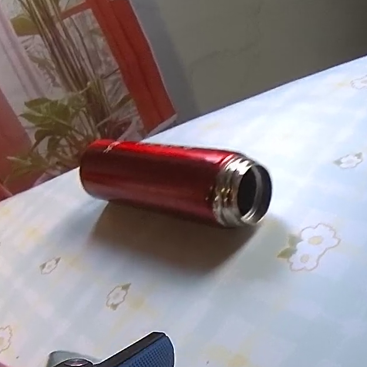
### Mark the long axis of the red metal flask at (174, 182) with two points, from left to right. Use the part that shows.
(80, 165) and (270, 199)

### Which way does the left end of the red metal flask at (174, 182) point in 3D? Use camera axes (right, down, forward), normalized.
(-0.71, -0.13, 0.69)

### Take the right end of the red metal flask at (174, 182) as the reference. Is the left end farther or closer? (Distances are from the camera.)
Farther.

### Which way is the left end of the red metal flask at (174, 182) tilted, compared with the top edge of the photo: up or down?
Up.

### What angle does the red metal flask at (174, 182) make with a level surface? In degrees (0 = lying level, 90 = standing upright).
1°.

